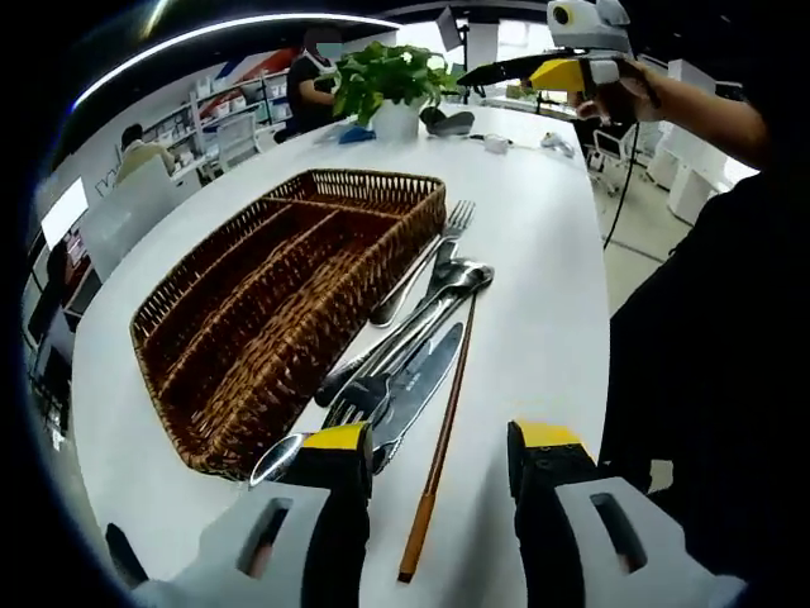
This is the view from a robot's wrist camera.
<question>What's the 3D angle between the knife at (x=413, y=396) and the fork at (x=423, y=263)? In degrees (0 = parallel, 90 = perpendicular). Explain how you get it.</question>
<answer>Ends: lower (x=365, y=468); upper (x=459, y=321)
Axis, upper to lower (right, down, forward): (-0.53, 0.66, -0.53)
Other ends: upper (x=474, y=203); lower (x=374, y=325)
Other axis, lower to upper: (0.50, -0.67, 0.55)
Result: 2 degrees</answer>
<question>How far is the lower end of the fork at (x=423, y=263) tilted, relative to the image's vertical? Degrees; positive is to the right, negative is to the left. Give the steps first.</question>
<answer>Ends: lower (x=374, y=325); upper (x=474, y=203)
Result: -39</answer>
